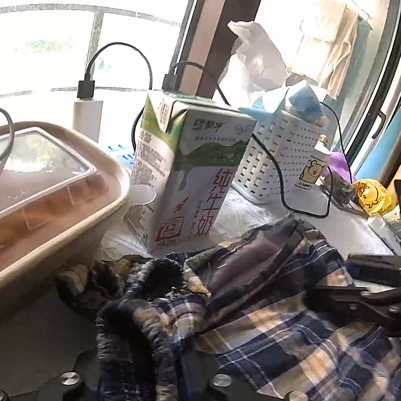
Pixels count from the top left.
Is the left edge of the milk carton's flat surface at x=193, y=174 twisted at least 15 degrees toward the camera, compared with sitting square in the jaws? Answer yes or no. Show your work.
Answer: Normal (right, down, forward): [0.60, 0.52, -0.61]
Line between the fingertips: [0.97, 0.04, 0.23]
Result: yes
